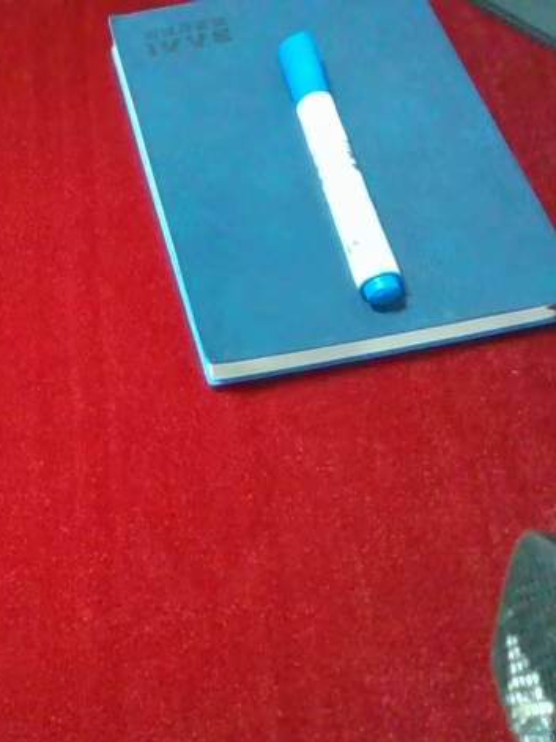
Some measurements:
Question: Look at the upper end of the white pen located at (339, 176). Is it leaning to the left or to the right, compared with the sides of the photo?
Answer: Left

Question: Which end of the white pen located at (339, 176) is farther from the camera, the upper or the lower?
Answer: Upper

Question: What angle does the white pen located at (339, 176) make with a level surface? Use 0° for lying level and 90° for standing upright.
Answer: 0 degrees

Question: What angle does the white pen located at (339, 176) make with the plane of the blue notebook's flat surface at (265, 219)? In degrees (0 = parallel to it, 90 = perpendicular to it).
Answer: 1 degree

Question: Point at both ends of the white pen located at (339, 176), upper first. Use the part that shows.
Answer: (288, 37) and (388, 311)

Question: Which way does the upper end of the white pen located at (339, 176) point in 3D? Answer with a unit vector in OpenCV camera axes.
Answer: x=-0.25, y=-0.86, z=0.45

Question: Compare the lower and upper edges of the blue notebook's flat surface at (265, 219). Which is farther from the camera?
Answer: Upper

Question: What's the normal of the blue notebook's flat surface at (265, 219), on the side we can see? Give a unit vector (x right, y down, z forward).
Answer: x=0.13, y=-0.48, z=-0.87

